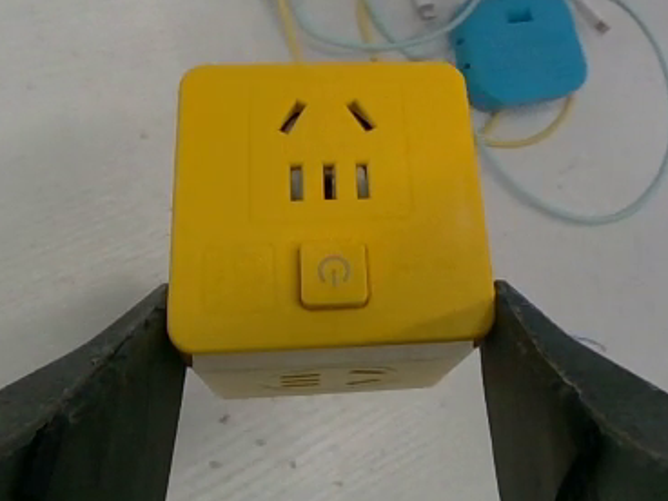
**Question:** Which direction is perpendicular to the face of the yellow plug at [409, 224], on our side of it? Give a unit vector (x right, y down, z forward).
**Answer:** x=0.05, y=-0.30, z=-0.95

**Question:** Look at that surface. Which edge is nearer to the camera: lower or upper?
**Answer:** Lower.

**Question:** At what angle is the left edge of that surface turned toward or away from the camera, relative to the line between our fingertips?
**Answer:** Toward by 5°.

